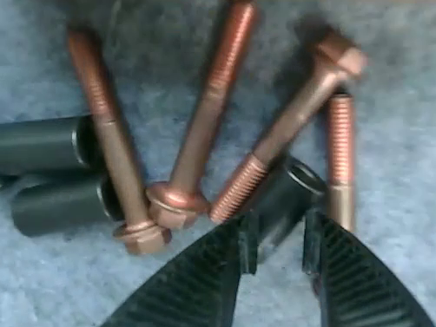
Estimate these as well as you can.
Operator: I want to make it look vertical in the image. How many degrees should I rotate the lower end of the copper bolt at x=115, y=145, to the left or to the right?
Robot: Turn it to the left by 17 degrees.
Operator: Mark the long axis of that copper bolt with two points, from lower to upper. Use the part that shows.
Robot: x=147, y=254 and x=80, y=29
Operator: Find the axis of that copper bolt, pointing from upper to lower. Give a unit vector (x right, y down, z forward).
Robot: x=0.25, y=0.96, z=0.13
